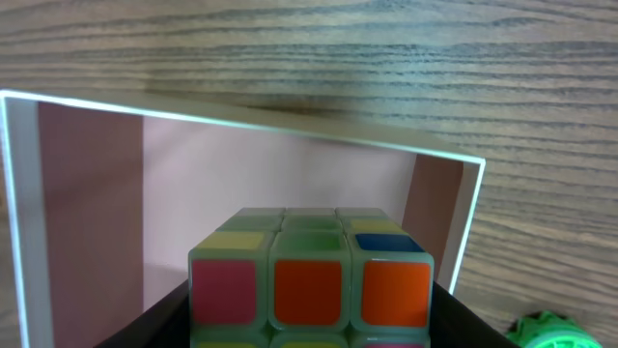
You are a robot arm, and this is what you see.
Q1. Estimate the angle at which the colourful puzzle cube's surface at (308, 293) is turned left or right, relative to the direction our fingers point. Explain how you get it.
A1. Normal (right, down, forward): [0.00, 0.09, -1.00]
Fingers: [0.00, -0.42, 0.91]
Result: 0 degrees

